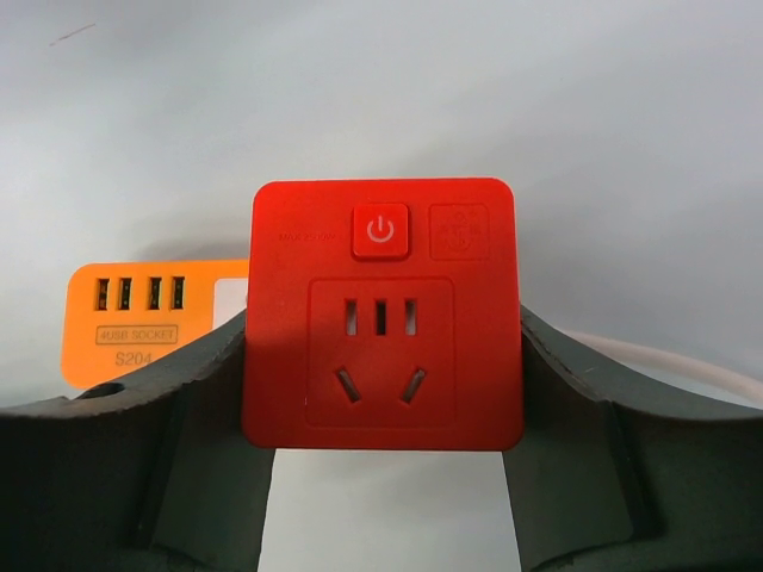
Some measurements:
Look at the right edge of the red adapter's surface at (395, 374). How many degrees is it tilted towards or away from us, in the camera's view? 0°
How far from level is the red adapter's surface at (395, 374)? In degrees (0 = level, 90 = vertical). 5°
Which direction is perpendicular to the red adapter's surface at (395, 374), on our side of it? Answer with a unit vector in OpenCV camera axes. (-0.03, -0.12, -0.99)
